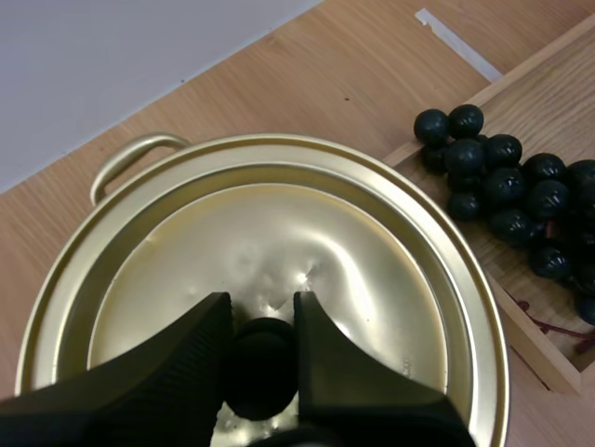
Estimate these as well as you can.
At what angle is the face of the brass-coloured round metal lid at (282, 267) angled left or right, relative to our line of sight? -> 4° left.
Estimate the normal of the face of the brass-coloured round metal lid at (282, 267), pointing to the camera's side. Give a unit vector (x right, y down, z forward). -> [-0.02, -0.18, -0.98]
